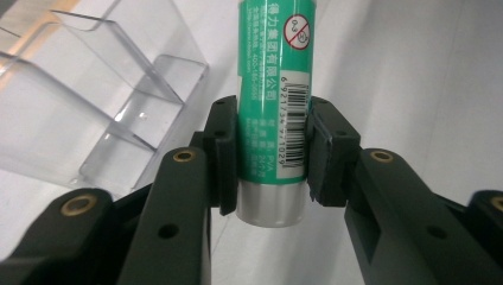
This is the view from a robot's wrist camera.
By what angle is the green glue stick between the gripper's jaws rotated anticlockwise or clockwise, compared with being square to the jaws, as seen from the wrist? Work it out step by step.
Ends: upper (273, 0); lower (273, 227)
Axis, lower to upper (right, down, forward): x=-0.01, y=-0.99, z=-0.15
Fingers: x=0.00, y=-0.30, z=0.95
Result: Anticlockwise by 1 degree.
